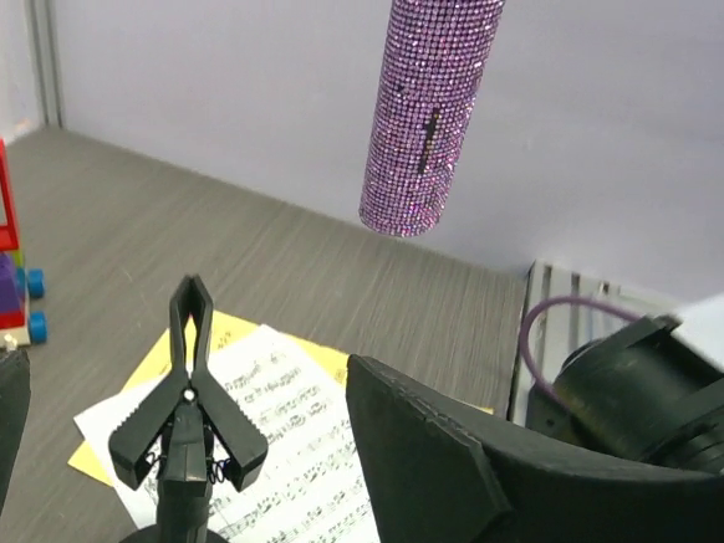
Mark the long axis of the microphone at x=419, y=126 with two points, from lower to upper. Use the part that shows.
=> x=399, y=236 and x=441, y=0
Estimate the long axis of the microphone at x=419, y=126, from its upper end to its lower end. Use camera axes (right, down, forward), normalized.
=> x=-0.10, y=0.79, z=0.61
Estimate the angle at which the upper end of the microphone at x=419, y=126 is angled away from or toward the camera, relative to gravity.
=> toward by 3 deg
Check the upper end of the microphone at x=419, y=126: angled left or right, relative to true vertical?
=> left
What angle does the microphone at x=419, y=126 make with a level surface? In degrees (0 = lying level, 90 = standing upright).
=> 81 deg
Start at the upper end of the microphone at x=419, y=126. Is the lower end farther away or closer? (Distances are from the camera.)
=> farther away
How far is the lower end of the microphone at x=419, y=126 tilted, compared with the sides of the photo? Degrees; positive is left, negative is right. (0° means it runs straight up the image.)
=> 10
